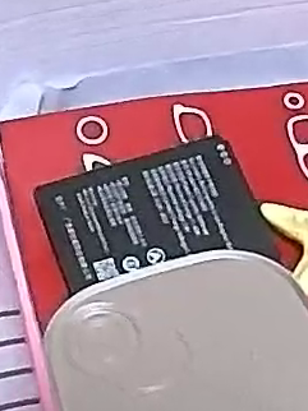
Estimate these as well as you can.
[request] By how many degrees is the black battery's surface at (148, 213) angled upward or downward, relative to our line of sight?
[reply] 34 degrees up
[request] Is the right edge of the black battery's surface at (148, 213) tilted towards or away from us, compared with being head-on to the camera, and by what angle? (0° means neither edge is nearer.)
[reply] 4 degrees away
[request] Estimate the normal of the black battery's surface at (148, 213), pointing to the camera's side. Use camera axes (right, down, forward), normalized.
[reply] (0.06, -0.56, -0.83)
